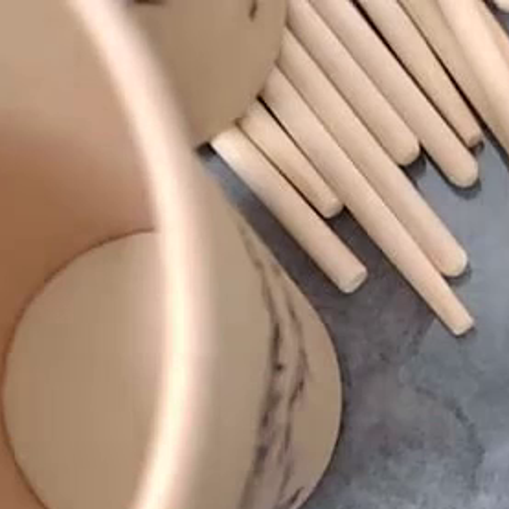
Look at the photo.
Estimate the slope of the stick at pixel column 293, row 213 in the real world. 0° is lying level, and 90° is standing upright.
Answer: 1°
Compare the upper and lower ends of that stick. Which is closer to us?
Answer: Lower
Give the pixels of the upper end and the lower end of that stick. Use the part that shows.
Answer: column 220, row 133 and column 359, row 286
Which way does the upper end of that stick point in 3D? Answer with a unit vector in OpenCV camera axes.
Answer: [-0.57, -0.67, 0.48]
